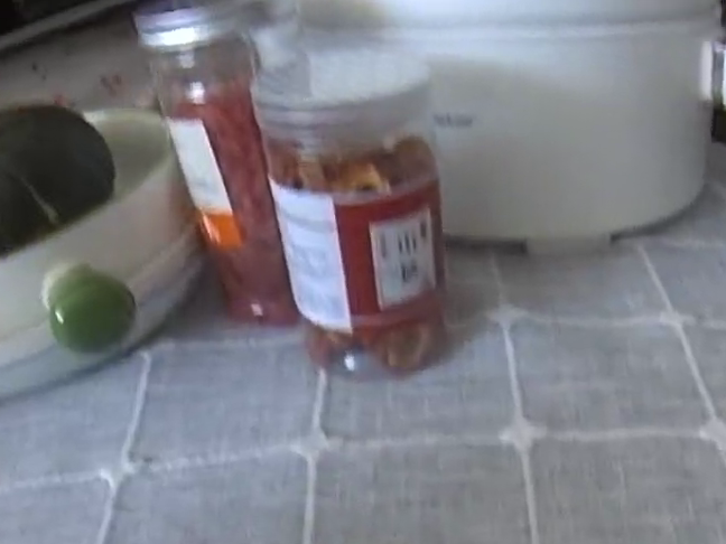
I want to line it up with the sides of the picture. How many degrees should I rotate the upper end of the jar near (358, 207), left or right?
turn it right by 7 degrees

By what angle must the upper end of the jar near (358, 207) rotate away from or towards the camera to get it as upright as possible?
turn it towards the camera by 4 degrees

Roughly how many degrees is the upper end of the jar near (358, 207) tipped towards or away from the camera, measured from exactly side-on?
towards by 22 degrees

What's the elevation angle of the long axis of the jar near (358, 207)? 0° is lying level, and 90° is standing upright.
86 degrees

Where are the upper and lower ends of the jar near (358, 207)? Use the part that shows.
(335, 42) and (379, 375)

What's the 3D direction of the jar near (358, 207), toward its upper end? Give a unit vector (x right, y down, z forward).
(-0.10, -0.89, -0.44)

